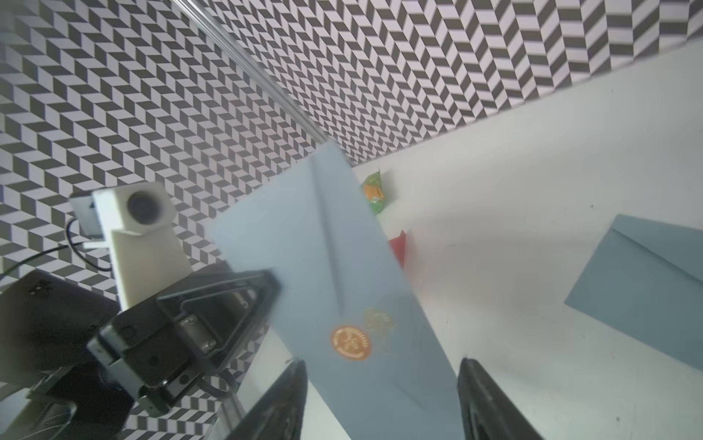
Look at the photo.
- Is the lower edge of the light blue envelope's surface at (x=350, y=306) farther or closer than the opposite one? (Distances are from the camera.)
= Farther
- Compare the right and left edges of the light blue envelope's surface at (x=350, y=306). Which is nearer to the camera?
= The right edge
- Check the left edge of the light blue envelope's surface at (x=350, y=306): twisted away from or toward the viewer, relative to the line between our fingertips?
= Away from the viewer
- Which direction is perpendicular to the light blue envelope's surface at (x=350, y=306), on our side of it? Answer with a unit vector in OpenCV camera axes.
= x=-0.31, y=0.29, z=-0.91
